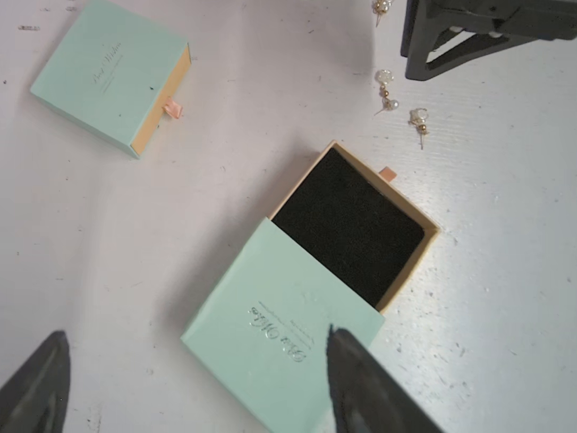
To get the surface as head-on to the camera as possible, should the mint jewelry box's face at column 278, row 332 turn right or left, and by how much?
Turn it left by 14 degrees.
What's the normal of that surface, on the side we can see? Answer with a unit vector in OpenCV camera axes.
(0.28, 0.01, -0.96)
